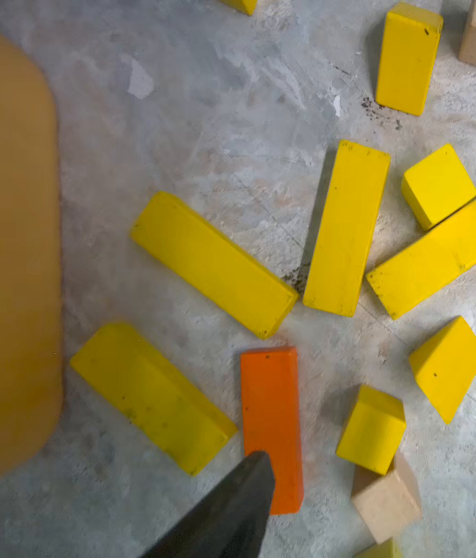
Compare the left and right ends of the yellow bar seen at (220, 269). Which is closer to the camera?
the right end
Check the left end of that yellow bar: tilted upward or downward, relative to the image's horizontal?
upward
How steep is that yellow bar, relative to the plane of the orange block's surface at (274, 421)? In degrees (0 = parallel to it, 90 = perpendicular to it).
0°
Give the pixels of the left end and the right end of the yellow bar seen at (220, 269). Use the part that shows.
(141, 206) and (284, 320)
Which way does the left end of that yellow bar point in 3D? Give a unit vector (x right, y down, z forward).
[-0.72, -0.62, 0.31]
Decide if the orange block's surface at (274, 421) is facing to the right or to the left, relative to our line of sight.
to the left
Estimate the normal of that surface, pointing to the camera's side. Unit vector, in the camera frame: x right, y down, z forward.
[-0.41, 0.03, -0.91]
